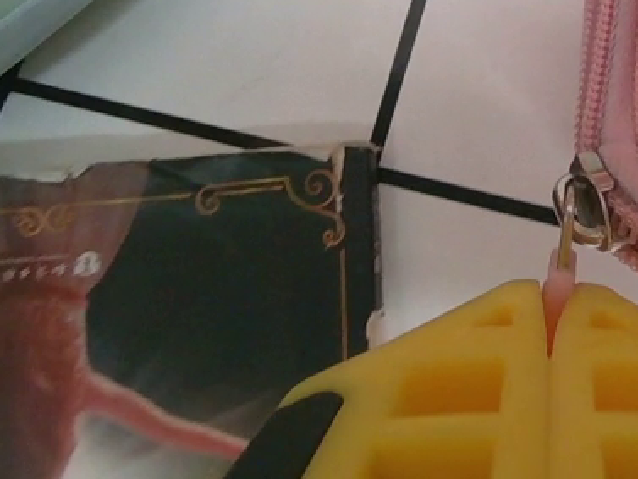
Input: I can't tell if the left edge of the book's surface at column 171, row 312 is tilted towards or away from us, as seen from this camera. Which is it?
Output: away
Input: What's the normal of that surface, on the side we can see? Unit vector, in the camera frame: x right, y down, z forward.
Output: (-0.27, -0.01, -0.96)
